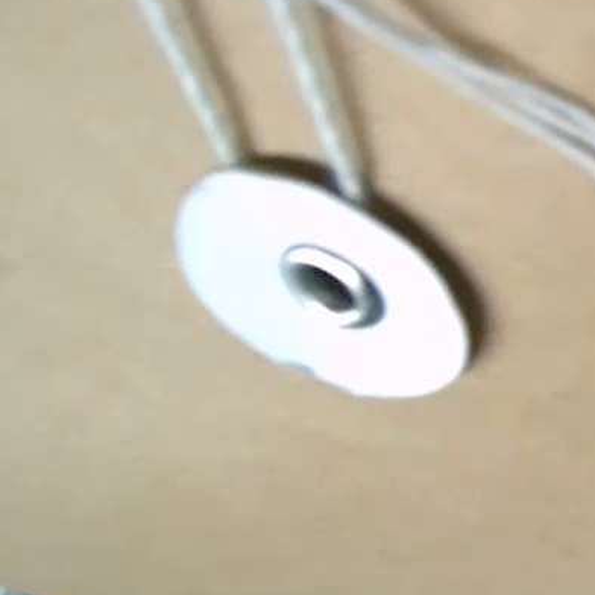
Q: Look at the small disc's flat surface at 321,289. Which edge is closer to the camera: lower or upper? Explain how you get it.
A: Normal (right, down, forward): (-0.49, 0.75, -0.44)
Result: The upper edge.
